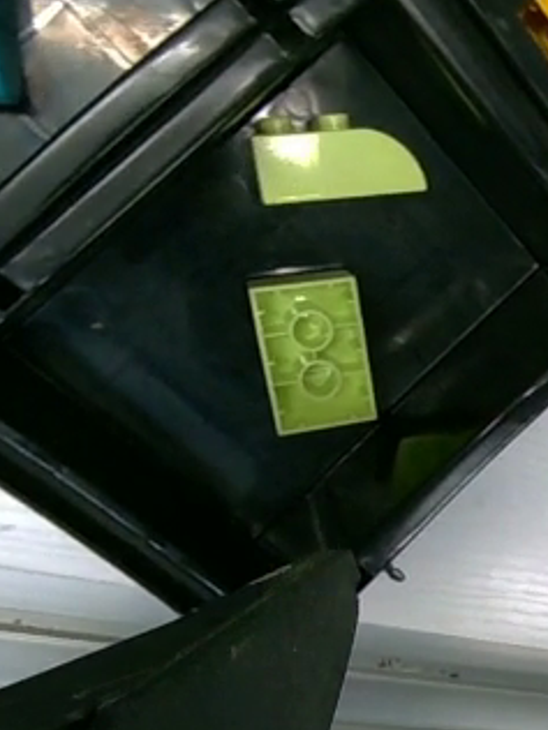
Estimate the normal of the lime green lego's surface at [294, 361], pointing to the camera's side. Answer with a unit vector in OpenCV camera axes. (0.02, 0.19, -0.98)
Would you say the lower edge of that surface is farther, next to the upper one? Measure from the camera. yes
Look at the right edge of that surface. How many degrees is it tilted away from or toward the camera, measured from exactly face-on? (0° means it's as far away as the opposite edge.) away by 2 degrees
